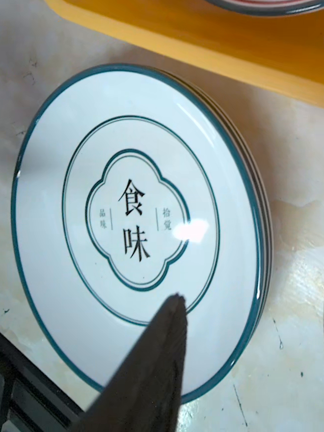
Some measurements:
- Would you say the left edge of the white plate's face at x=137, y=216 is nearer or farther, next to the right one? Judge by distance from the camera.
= farther
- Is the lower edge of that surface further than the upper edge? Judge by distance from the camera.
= yep
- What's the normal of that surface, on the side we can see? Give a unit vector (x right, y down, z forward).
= (-0.60, 0.25, -0.76)
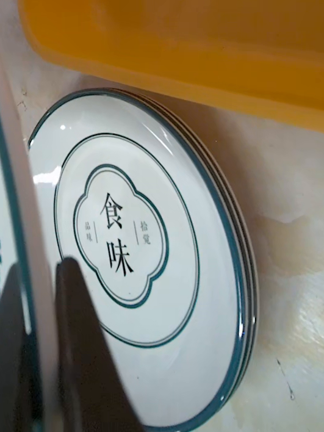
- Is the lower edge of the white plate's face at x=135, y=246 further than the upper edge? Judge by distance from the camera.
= yep
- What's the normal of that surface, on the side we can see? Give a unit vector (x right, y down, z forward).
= (-0.59, 0.21, -0.78)
